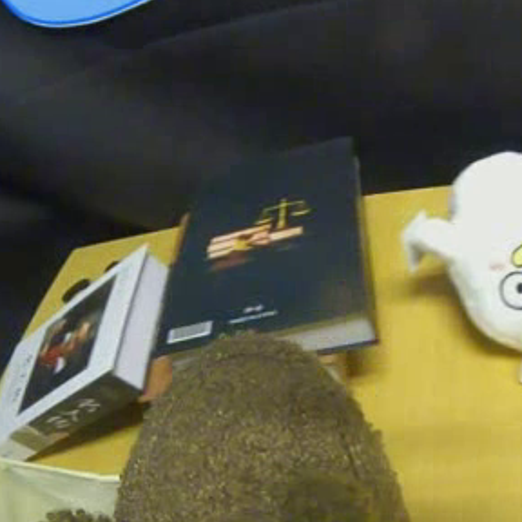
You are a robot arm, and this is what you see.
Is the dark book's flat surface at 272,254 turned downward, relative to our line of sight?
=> Nope.
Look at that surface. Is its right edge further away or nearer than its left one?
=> Nearer.
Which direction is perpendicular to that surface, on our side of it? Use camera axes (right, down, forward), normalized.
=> (-0.35, -0.73, -0.59)
